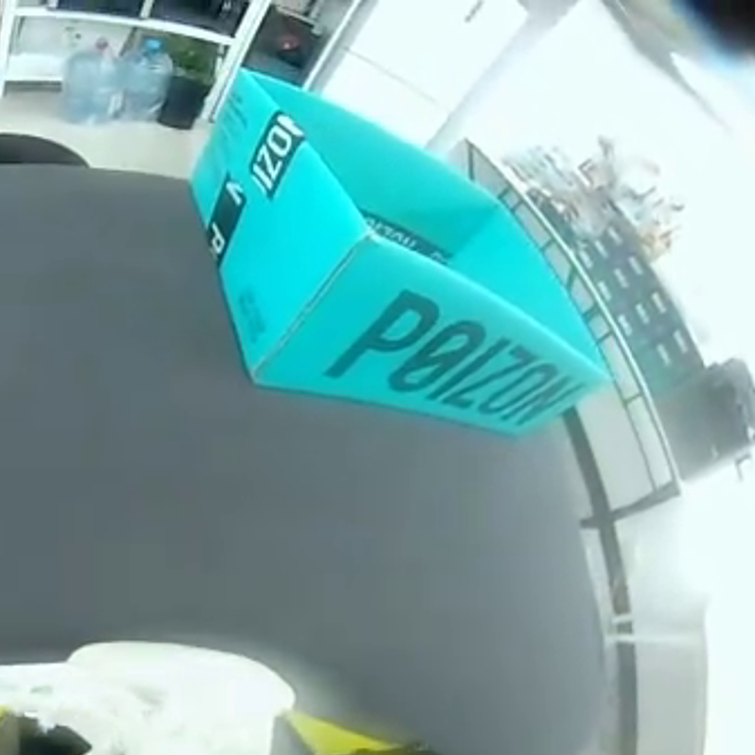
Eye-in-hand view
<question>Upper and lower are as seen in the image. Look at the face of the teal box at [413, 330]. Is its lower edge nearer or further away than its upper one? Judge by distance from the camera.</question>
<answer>Further away</answer>
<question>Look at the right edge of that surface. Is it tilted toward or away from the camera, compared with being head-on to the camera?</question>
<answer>Away</answer>
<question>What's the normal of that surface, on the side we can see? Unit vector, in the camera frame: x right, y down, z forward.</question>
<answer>[0.28, 0.82, -0.49]</answer>
